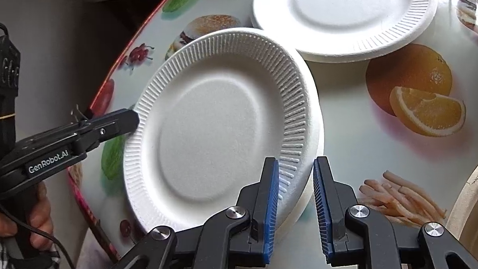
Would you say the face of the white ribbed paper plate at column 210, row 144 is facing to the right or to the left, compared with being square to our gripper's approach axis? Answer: to the left
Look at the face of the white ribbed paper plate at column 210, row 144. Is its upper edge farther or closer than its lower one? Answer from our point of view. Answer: farther
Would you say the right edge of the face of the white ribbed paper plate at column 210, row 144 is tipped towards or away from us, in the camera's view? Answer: towards us
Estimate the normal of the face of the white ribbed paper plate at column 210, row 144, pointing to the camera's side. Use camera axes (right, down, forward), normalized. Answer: [-0.48, -0.30, -0.82]
